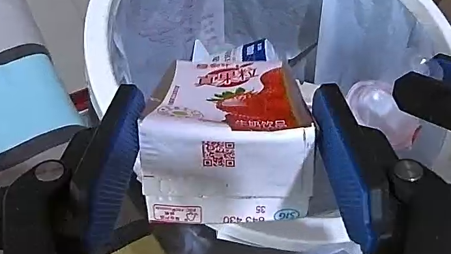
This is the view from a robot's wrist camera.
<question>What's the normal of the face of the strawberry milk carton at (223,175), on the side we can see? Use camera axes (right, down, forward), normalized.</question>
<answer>x=-0.06, y=0.57, z=-0.82</answer>
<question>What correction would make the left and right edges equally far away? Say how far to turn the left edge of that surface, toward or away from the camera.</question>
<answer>Turn it 5 degrees toward the camera.</answer>
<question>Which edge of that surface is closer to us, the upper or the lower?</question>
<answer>Upper.</answer>
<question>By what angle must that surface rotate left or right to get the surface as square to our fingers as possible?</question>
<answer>Turn it 4 degrees right.</answer>
